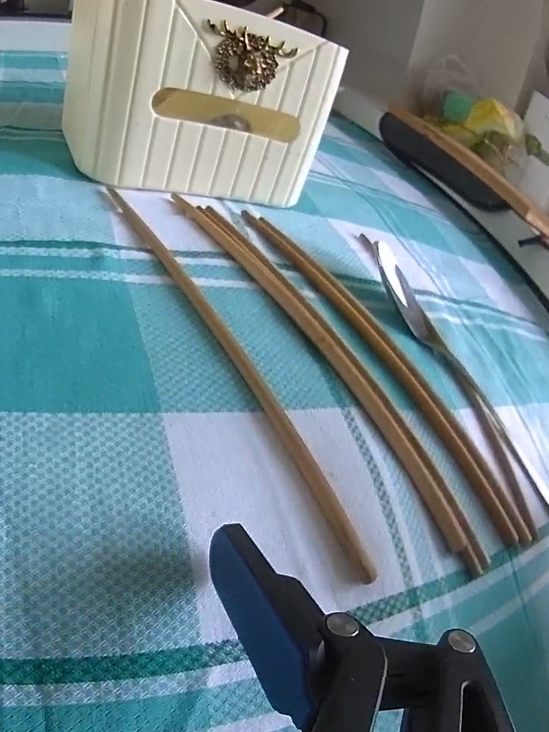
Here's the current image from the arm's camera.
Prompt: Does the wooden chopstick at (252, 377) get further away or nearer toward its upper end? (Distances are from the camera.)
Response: further away

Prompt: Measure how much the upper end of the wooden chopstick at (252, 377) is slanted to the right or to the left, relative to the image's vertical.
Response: left by 33°

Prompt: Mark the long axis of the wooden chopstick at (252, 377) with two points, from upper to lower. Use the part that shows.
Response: (106, 188) and (368, 583)

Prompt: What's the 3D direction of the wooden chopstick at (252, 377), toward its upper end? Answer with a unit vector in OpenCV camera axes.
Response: (-0.53, -0.73, 0.43)

